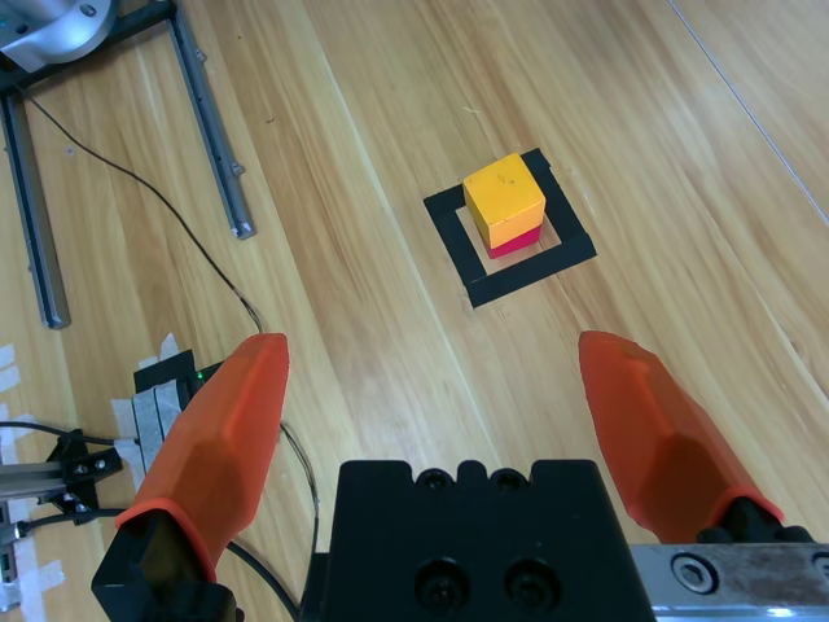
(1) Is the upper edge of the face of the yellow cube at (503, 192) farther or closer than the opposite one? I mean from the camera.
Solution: farther
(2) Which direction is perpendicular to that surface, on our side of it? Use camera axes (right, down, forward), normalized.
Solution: (-0.16, -0.23, -0.96)
